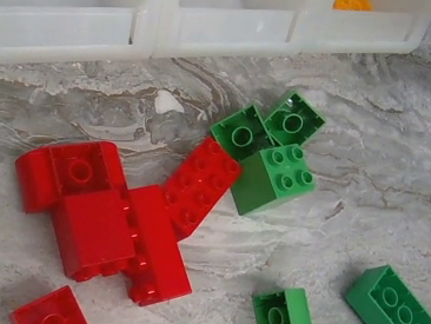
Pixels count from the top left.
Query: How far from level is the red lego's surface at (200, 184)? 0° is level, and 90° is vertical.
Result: 2 degrees
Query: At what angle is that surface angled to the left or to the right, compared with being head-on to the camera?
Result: Right by 33 degrees
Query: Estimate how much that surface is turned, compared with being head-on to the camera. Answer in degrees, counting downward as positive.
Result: -22
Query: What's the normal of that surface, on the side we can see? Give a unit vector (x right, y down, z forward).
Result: [0.54, -0.35, -0.76]
